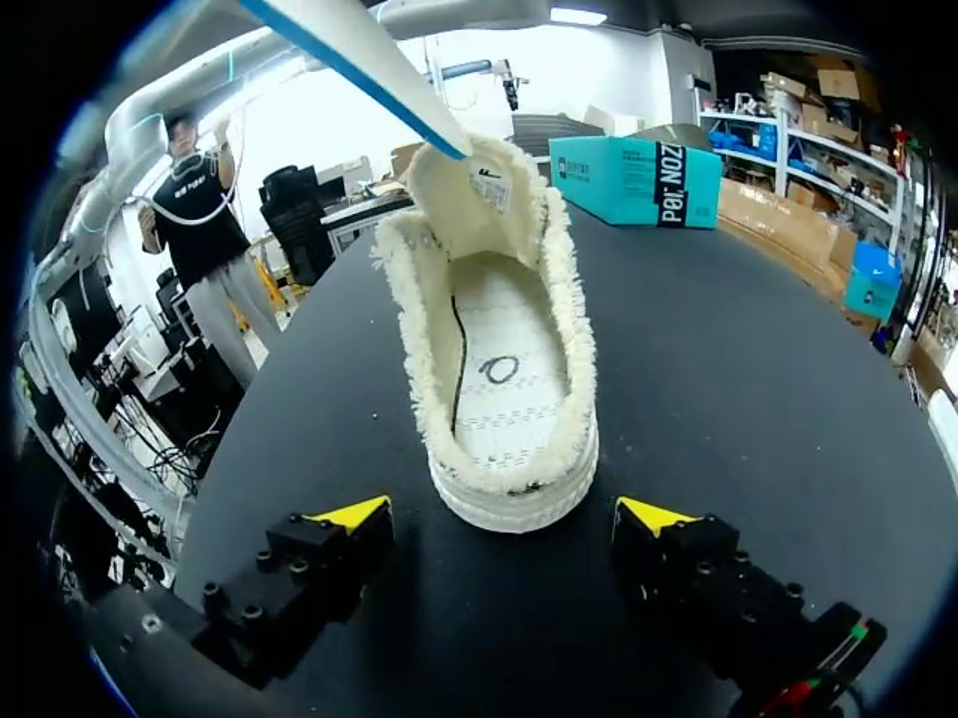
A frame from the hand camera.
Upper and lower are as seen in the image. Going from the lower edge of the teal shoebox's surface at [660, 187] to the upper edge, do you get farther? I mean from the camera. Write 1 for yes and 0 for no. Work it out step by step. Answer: Normal (right, down, forward): (0.07, 0.59, -0.80)
Result: 0
